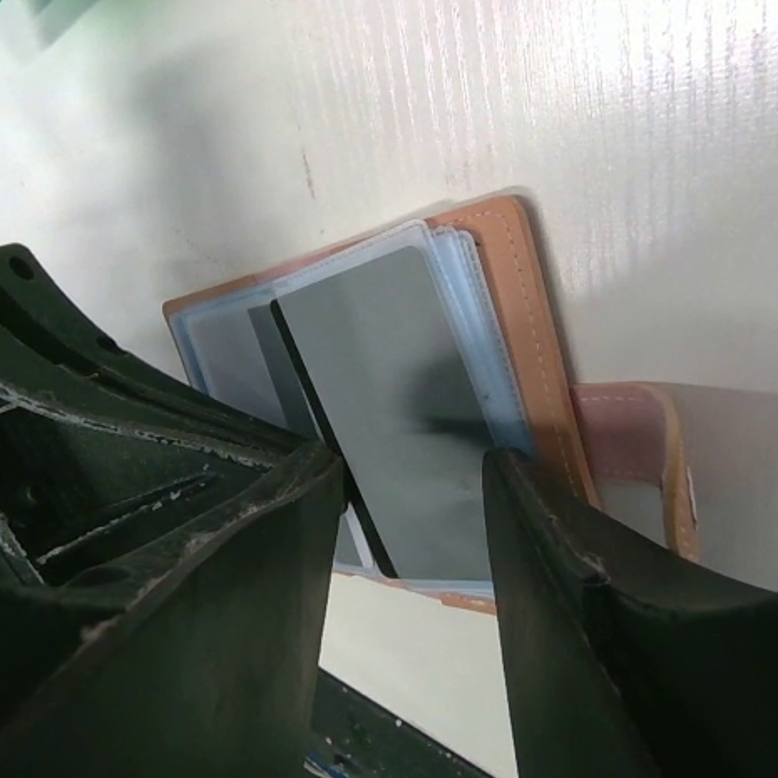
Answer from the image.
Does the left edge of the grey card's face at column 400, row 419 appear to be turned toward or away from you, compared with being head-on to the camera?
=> Away
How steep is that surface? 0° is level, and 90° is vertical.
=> 5 degrees
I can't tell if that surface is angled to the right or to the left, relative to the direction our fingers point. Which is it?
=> Left
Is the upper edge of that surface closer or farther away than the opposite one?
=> Closer
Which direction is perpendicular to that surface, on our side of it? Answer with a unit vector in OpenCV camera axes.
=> [-0.63, 0.36, -0.69]
